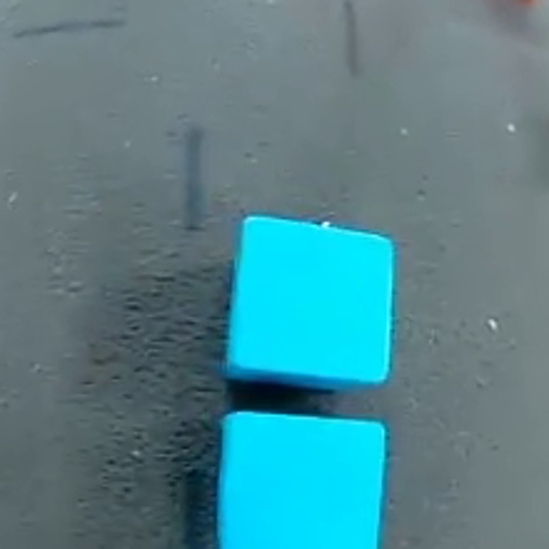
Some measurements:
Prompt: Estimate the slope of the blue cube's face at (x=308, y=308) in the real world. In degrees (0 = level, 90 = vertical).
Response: 1 degree

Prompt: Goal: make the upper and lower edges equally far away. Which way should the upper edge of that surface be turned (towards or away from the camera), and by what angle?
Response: Turn it towards the camera by 14 degrees

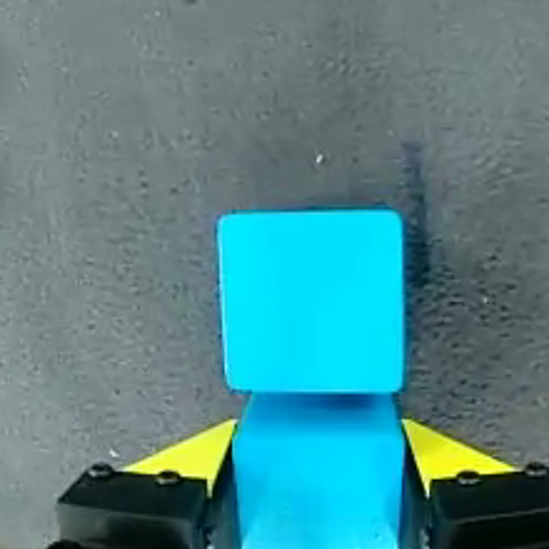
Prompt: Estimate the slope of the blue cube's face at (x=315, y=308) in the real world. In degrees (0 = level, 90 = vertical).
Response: 1 degree

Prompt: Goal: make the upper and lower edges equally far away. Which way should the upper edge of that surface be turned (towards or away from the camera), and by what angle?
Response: Turn it away from the camera by 10 degrees

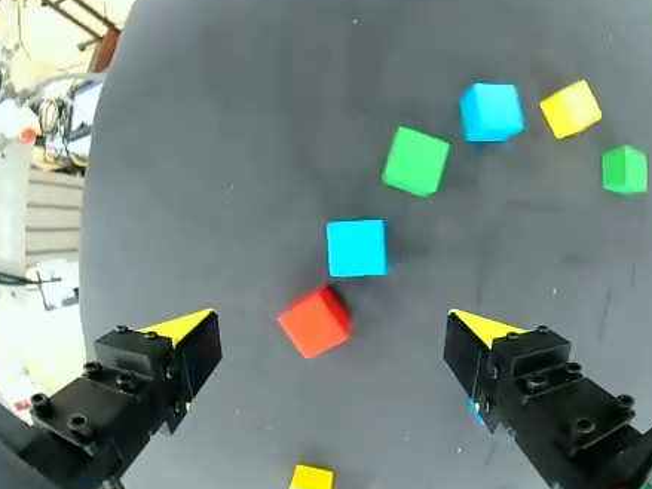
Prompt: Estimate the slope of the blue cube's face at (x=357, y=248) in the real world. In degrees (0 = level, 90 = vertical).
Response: 1 degree

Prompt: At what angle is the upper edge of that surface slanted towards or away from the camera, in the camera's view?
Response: Towards by 4 degrees

